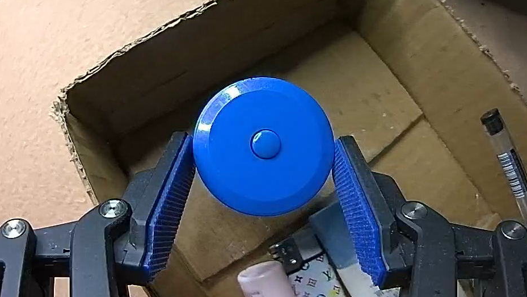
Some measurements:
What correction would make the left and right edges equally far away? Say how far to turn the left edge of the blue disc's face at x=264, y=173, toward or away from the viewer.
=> Turn it 5° away from the viewer
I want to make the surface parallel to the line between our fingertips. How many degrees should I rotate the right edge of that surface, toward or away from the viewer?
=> Turn it 4° toward the viewer
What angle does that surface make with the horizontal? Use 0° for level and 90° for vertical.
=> 10°
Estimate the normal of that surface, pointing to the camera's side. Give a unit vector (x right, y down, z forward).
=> [0.08, -0.06, -0.99]
